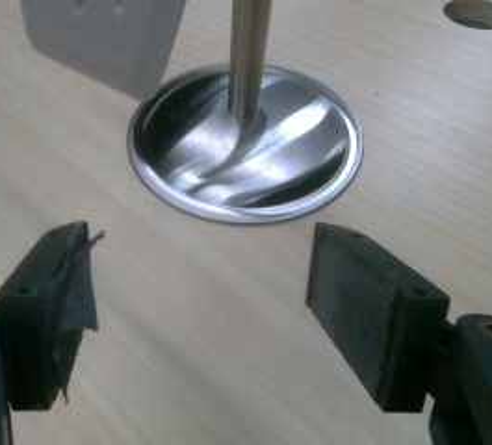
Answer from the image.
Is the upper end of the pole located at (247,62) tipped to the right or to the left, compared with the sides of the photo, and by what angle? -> 6° to the right.
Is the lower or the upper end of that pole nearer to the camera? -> The upper end.
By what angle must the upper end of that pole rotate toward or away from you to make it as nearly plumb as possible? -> Turn it 3° away from me.
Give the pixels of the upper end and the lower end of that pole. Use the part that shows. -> (254,0) and (241,119)
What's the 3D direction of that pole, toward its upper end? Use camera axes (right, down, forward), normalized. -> x=0.09, y=-0.52, z=-0.85
